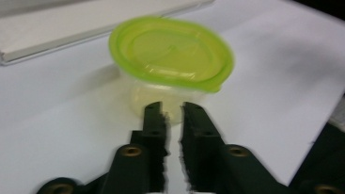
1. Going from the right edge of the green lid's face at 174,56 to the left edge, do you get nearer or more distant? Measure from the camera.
Nearer
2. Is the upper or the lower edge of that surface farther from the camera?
The upper edge
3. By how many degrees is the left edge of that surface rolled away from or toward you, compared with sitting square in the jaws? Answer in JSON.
{"direction": "toward", "degrees": 6}
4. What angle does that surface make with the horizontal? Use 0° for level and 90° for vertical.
1°
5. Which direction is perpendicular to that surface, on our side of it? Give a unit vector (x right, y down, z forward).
x=0.17, y=-0.70, z=-0.70
